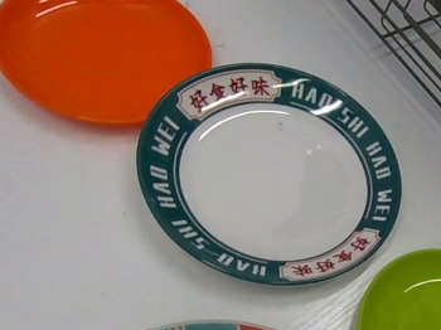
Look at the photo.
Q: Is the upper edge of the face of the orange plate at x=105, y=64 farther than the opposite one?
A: Yes
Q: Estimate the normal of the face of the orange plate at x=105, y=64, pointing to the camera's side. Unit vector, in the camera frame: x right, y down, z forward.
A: (-0.01, -0.58, -0.82)
